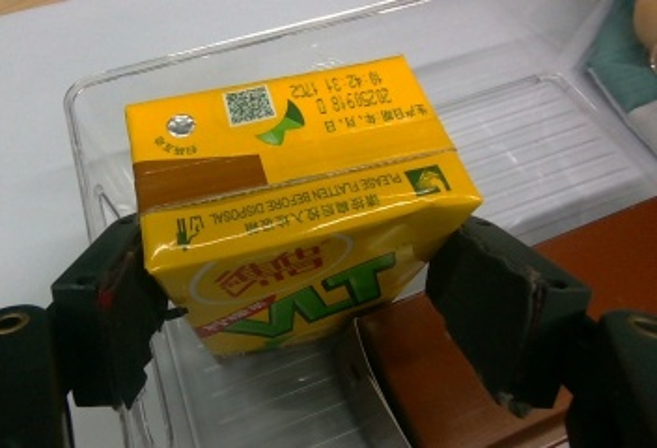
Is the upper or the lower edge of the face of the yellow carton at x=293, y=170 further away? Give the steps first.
Normal (right, down, forward): [0.14, -0.42, -0.90]
Result: The upper edge
